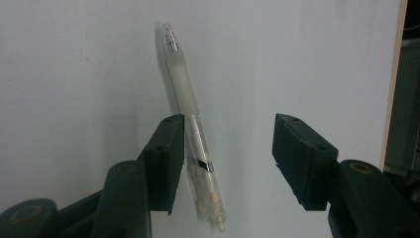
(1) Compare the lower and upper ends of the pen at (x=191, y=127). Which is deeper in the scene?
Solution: The lower end
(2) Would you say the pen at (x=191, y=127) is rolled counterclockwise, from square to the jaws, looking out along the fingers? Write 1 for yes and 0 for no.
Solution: 1
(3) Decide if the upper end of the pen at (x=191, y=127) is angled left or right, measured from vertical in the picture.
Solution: Left
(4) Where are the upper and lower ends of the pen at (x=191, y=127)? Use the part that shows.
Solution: (x=166, y=23) and (x=217, y=232)
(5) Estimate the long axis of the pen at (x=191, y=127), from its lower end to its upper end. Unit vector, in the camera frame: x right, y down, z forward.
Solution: [-0.20, -0.93, -0.30]
